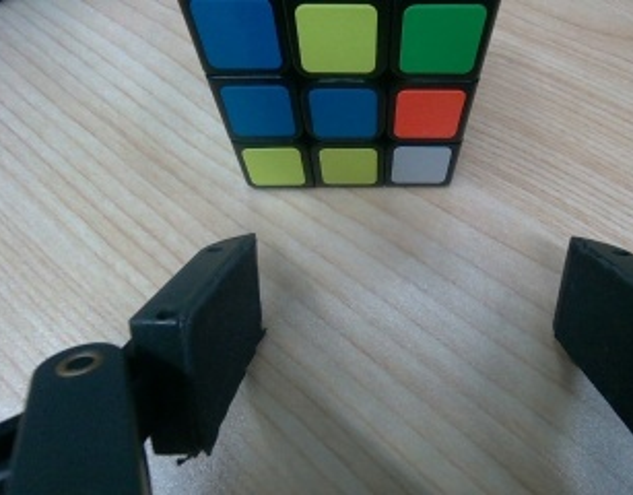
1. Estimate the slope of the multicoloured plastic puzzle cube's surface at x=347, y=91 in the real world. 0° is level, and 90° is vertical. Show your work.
Normal (right, down, forward): [-0.05, 0.87, -0.48]
Up: [-0.10, -0.48, -0.87]
Result: 90°
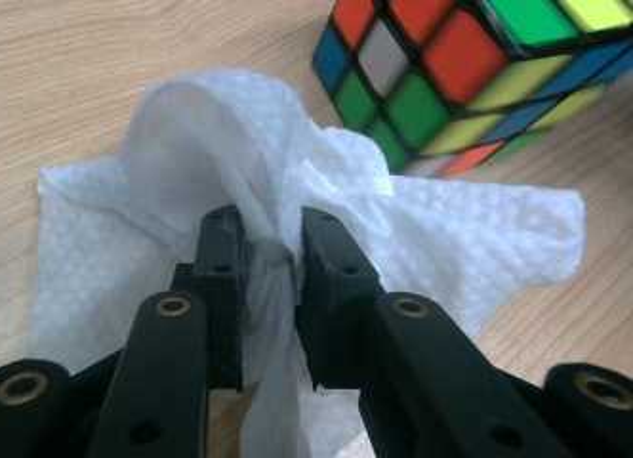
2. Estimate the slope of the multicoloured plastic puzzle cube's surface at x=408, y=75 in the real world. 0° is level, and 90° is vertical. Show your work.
Normal (right, down, forward): [-0.81, 0.36, -0.47]
Up: [0.33, -0.39, -0.86]
Result: 90°
